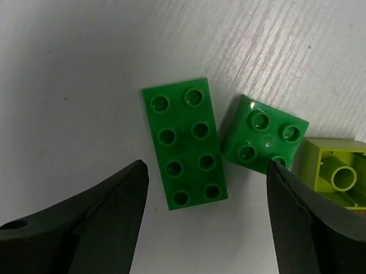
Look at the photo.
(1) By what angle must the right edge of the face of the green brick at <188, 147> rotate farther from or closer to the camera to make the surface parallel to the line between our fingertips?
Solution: turn it closer to the camera by 6°
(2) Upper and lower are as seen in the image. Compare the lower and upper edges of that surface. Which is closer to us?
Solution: the upper edge
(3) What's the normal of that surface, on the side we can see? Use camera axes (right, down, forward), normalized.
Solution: x=-0.01, y=0.23, z=-0.97
